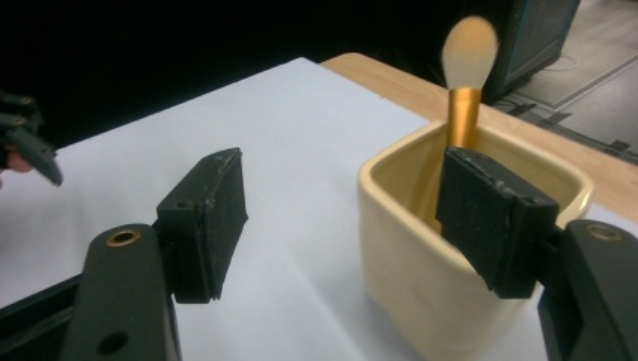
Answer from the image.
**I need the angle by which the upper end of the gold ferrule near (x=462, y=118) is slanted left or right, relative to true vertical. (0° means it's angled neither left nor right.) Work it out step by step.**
Ends: upper (x=465, y=88); lower (x=459, y=147)
Axis, lower to upper (right, down, forward): (0.03, -0.99, -0.17)
Up: (-0.12, -0.73, -0.68)
Result: 7 degrees left

